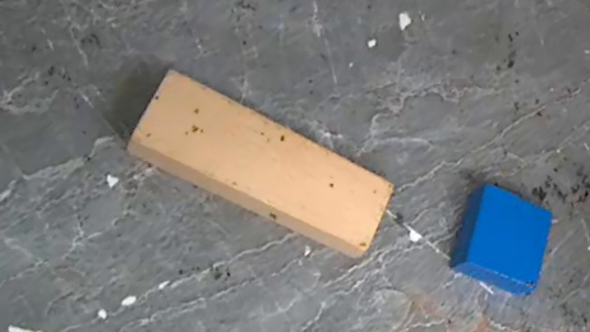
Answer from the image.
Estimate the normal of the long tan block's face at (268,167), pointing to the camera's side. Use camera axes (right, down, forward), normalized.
x=0.22, y=-0.24, z=-0.94
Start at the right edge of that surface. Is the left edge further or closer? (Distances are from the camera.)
Closer.
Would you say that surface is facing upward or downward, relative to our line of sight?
Up.
